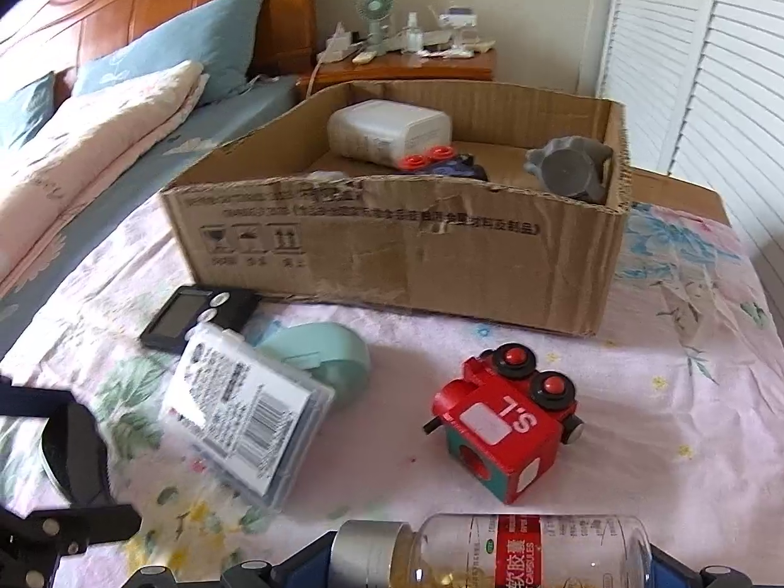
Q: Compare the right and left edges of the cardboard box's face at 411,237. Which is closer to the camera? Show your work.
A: Normal (right, down, forward): x=-0.33, y=0.60, z=-0.73
Result: right
